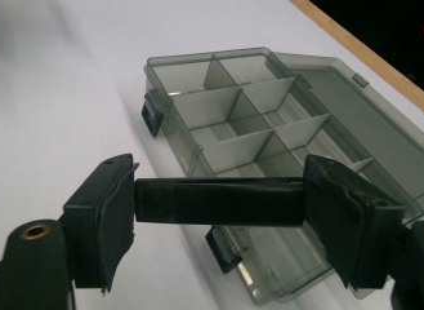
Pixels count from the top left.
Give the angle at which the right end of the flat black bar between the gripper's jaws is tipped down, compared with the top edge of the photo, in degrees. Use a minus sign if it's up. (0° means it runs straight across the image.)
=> -1
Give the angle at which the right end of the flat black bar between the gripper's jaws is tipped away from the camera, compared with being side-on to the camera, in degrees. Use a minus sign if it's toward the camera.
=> -2
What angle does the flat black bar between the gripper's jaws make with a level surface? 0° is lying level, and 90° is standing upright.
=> 17°.
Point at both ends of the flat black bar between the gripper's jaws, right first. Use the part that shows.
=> <304, 200> and <134, 203>
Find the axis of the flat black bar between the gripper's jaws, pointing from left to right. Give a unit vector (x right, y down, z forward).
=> [1.00, -0.03, -0.04]
